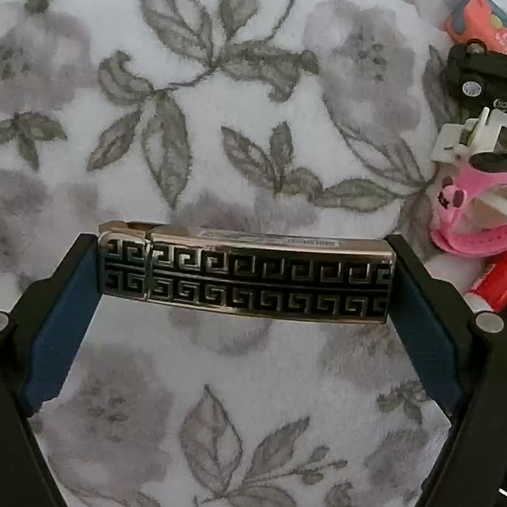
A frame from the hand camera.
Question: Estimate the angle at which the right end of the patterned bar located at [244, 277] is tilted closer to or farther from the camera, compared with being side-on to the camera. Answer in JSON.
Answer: {"direction": "closer", "degrees": 4}

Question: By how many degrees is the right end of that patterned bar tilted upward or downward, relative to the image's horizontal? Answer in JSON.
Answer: {"direction": "down", "degrees": 6}

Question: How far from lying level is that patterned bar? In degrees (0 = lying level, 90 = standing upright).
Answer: 15 degrees

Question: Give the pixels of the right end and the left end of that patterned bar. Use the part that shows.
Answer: [395, 285] and [94, 255]

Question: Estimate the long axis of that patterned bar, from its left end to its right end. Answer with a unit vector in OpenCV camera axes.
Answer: x=0.99, y=0.09, z=-0.04

